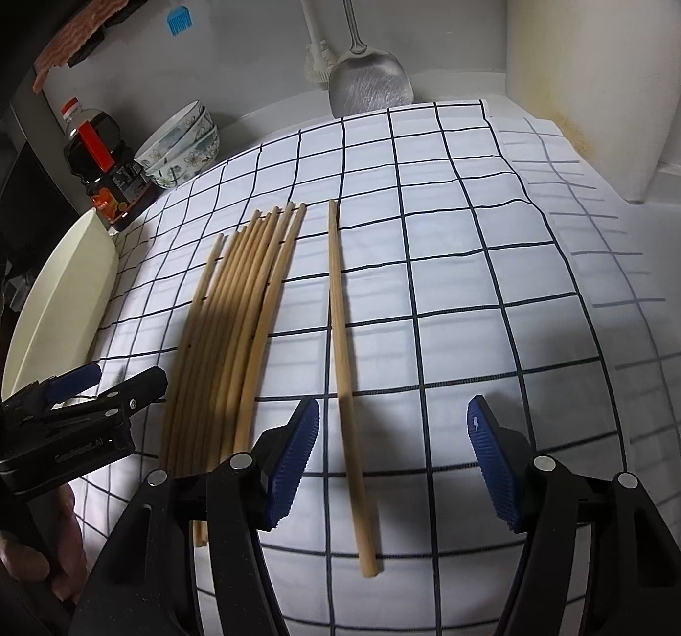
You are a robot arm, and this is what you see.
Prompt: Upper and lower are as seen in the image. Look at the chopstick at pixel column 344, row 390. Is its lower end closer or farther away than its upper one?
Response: closer

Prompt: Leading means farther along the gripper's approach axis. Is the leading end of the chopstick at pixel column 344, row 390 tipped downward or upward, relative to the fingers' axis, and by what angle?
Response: up by 46 degrees

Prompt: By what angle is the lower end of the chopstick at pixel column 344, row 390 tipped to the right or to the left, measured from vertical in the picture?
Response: right by 6 degrees

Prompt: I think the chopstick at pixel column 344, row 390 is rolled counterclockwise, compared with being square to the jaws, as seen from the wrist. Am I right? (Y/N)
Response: Y

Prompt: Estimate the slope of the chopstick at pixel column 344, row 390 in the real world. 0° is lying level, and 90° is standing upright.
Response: 0 degrees

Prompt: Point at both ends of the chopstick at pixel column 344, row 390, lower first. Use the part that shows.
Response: column 371, row 577 and column 332, row 199

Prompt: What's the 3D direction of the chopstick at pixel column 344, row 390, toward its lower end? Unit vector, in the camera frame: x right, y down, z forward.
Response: [0.07, 0.83, -0.55]

